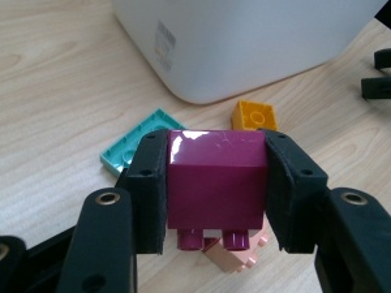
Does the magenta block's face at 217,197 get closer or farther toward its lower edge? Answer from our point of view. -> Farther.
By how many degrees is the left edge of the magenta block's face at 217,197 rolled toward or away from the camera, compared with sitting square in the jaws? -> Away by 2 degrees.
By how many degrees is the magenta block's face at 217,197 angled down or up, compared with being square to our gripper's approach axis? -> Up by 1 degree.
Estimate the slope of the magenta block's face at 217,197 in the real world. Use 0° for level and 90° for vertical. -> 53 degrees.
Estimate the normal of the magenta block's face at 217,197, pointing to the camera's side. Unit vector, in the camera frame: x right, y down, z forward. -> [0.00, 0.32, -0.95]
